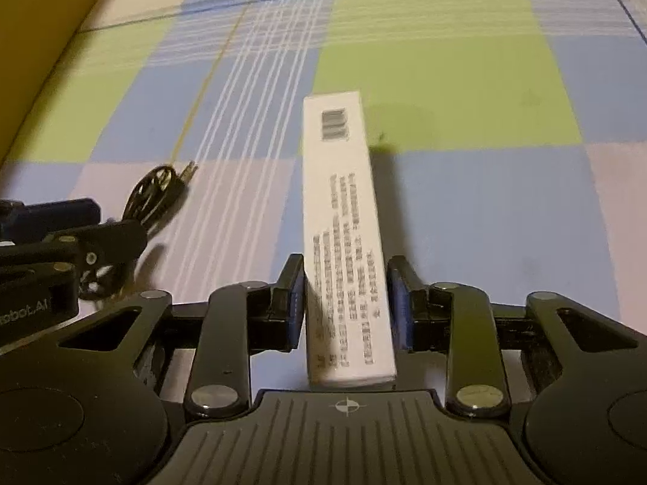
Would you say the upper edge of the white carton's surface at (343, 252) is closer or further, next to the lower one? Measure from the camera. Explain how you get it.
Normal (right, down, forward): (-0.13, -0.52, -0.85)
Result: further

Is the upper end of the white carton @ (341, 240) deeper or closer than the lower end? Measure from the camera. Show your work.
Ends: upper (331, 93); lower (351, 386)
Axis, lower to upper (right, down, forward): (-0.04, -0.85, 0.53)
Result: deeper

